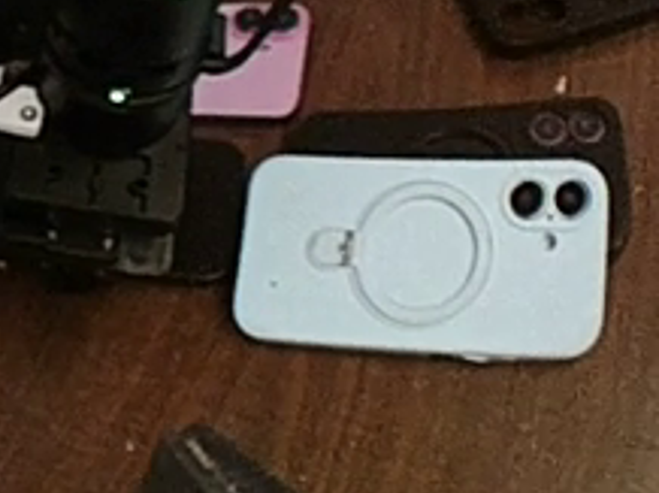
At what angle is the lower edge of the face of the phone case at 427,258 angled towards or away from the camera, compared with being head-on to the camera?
Towards by 11 degrees
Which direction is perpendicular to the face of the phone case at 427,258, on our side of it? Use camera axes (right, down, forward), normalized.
[-0.08, -0.21, -0.97]
